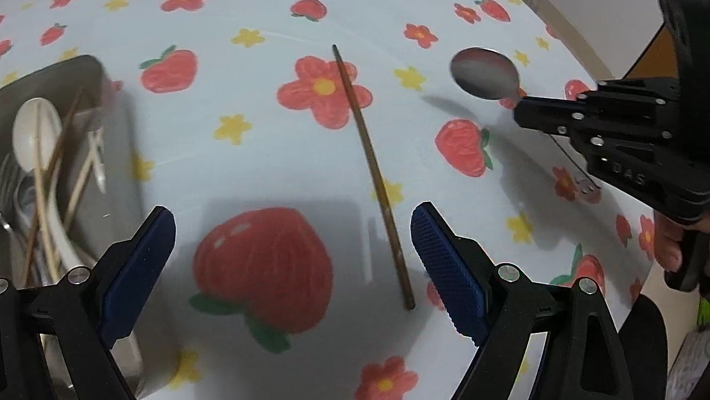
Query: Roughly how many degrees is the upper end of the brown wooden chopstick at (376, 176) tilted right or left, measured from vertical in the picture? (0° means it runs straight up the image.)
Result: left by 16°
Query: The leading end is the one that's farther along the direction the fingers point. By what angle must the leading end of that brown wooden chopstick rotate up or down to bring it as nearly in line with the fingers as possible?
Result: turn it down by 41°
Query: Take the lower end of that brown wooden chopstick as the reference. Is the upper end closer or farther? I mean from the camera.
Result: farther
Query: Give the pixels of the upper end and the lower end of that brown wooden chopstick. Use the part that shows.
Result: (333, 44) and (411, 309)
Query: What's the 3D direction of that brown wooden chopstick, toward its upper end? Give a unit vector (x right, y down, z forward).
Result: (-0.24, -0.93, 0.29)
